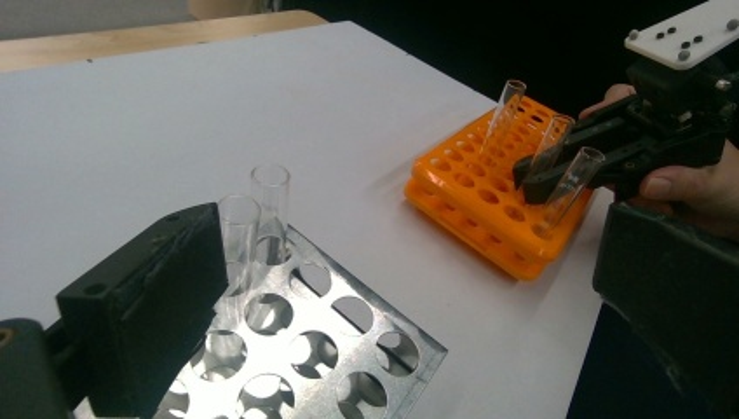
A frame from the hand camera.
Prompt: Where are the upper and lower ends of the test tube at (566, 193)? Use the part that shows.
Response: (595, 149) and (538, 235)

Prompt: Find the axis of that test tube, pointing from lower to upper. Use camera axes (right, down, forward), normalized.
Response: [0.15, -0.72, -0.68]

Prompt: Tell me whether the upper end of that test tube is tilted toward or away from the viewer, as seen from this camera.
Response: Toward the viewer.

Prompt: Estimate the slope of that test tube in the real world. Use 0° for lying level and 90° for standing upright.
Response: 84°.

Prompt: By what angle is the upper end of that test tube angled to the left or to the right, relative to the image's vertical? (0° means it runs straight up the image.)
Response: 34° to the right.

